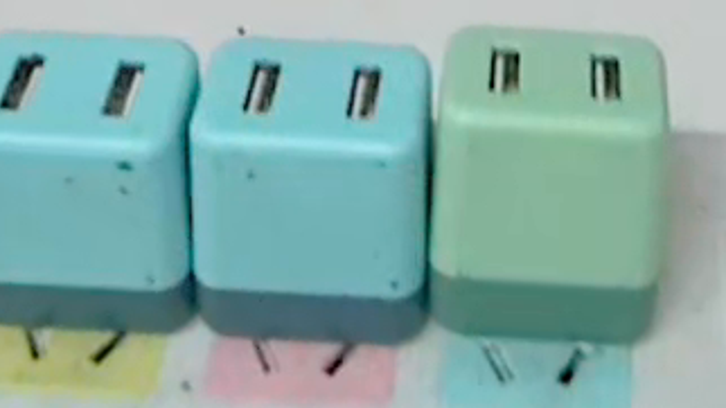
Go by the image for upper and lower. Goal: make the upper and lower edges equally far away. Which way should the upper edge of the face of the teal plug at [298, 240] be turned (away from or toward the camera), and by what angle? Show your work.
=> Normal (right, down, forward): (-0.12, 0.72, -0.69)
Result: turn it away from the camera by 47 degrees
